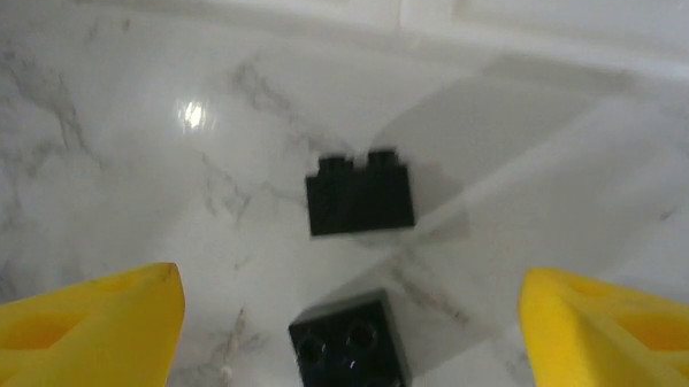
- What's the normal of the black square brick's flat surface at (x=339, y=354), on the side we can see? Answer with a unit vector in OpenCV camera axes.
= [-0.14, -0.06, -0.99]
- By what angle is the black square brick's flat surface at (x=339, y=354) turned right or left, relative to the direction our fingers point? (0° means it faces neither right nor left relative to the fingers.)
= 9° left
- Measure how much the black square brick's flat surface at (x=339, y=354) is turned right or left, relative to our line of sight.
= 9° left
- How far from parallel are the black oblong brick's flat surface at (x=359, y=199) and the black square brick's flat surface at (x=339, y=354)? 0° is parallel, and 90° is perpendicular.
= 5°
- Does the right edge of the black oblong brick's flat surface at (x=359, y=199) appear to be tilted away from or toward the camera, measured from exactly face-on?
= Toward
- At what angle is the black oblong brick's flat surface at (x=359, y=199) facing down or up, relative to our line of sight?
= 2° down
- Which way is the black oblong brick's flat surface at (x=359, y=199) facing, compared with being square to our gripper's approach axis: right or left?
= Left
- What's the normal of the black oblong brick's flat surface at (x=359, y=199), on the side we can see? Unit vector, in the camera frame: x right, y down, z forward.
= [-0.18, 0.02, -0.98]
